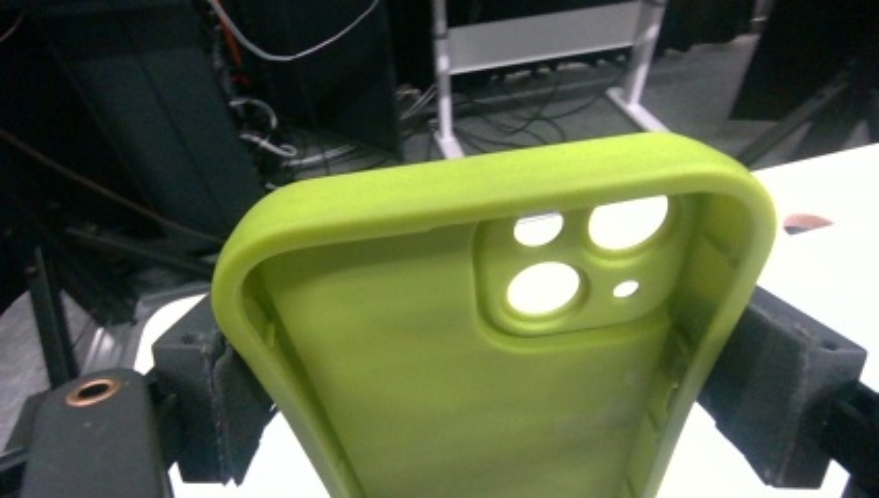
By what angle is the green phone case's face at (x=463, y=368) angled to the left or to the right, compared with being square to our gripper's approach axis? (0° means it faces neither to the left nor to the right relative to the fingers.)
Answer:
3 degrees right
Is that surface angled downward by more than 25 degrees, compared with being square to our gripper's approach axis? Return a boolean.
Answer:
false
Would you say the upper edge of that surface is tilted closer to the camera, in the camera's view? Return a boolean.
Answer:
true
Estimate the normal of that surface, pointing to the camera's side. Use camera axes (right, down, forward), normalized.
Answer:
(0.05, 0.56, -0.83)
